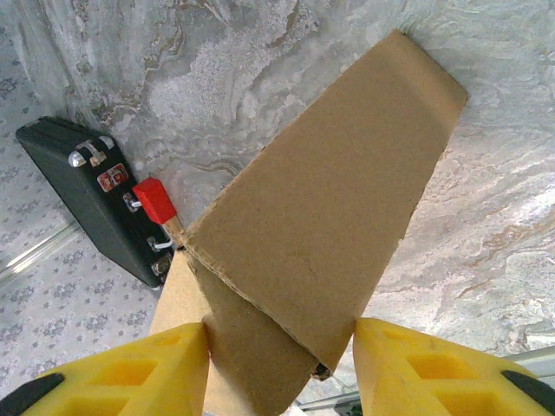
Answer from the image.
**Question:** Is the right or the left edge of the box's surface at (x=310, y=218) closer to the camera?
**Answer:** left

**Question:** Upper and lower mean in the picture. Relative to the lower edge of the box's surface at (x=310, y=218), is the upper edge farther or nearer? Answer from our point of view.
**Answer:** farther

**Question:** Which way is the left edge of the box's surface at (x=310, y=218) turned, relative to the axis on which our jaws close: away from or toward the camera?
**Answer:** toward

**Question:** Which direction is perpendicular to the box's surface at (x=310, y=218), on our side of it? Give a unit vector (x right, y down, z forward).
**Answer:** [0.41, -0.33, -0.85]

